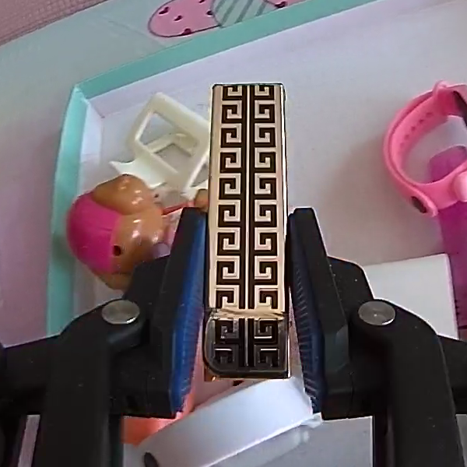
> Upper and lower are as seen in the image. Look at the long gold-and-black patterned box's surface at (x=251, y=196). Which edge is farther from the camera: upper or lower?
upper
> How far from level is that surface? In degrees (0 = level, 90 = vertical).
15 deg
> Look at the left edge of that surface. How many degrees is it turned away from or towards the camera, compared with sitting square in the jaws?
2 deg away
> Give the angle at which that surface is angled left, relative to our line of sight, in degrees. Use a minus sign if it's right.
1
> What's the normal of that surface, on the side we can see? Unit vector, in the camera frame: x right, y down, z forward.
(-0.05, -0.32, -0.95)
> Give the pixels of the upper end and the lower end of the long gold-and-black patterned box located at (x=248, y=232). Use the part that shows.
(x=251, y=83) and (x=244, y=380)
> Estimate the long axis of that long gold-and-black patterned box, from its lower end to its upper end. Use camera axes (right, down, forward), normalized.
(0.03, -0.95, 0.30)
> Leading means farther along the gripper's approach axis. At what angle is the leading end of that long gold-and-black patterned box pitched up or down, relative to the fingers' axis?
41 deg up
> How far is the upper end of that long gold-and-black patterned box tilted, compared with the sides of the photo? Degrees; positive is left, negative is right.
-1
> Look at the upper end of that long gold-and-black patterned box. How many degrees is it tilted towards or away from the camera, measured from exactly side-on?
20 deg away
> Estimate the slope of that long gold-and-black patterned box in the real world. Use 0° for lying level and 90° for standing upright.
7 deg
